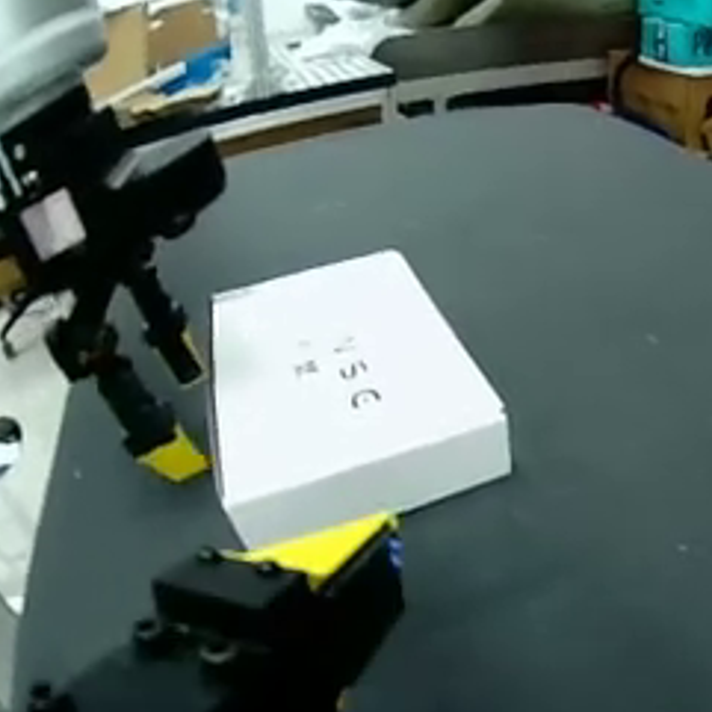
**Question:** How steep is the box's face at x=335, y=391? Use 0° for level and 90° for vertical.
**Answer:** 1 deg

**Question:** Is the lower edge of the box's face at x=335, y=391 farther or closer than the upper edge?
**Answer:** Closer

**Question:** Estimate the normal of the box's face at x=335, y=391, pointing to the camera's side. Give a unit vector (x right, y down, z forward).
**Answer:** [-0.17, -0.81, -0.56]

